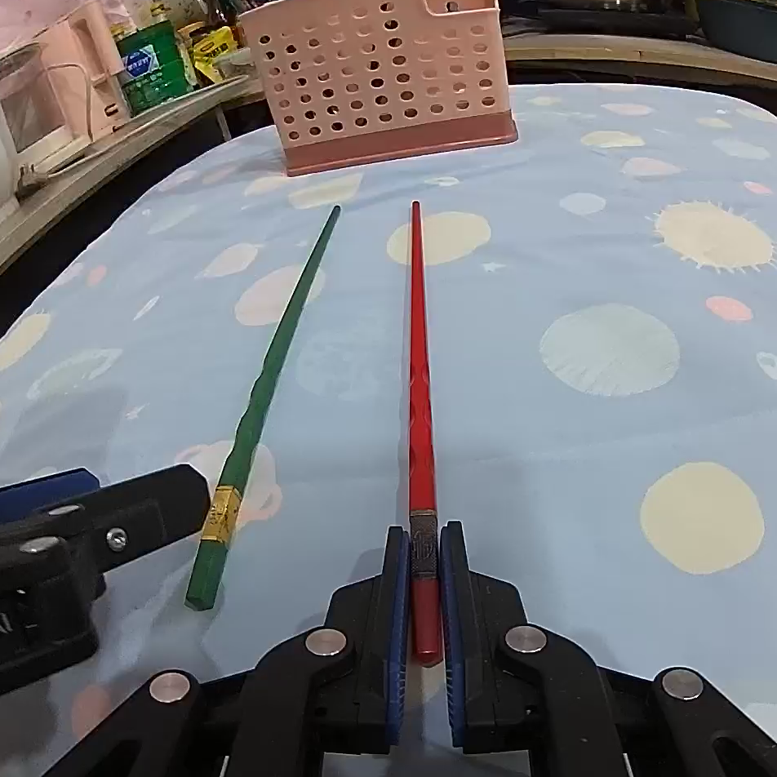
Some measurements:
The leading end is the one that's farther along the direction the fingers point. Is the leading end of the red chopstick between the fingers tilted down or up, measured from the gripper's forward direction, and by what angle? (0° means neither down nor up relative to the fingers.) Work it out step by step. Ends: upper 415,201; lower 427,664
Axis, lower to upper (right, down, forward): [0.03, -0.69, 0.73]
Fingers: [0.07, -0.20, 0.98]
Result: 32 deg up
